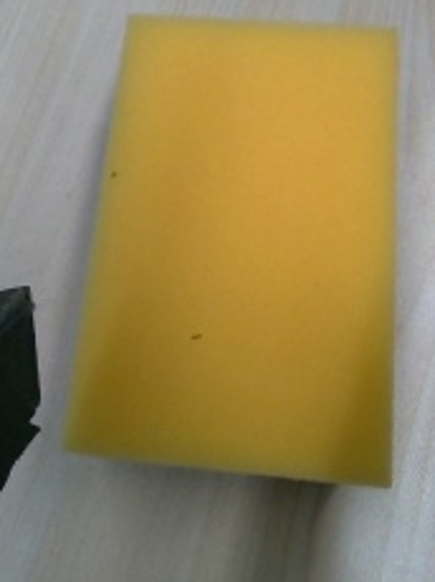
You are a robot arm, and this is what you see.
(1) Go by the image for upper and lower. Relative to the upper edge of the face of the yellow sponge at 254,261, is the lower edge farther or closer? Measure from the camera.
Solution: closer
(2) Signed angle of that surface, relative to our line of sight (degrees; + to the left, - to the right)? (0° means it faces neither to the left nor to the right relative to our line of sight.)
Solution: -3
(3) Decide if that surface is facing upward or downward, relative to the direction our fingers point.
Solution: up
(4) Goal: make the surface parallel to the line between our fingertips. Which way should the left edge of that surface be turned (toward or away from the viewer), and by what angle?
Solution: turn it 2° toward the viewer
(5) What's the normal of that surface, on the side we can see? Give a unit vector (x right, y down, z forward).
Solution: [-0.01, -0.23, -0.97]
